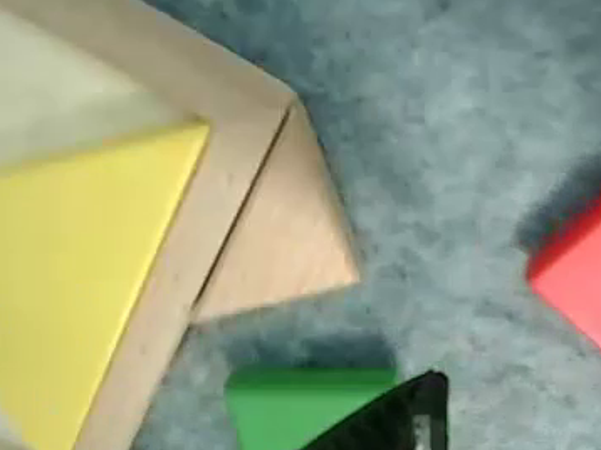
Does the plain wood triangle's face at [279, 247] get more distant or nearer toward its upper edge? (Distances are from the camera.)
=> Nearer.
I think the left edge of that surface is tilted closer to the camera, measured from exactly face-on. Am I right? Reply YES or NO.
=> NO
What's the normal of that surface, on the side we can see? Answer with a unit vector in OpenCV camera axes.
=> x=-0.23, y=0.45, z=-0.86
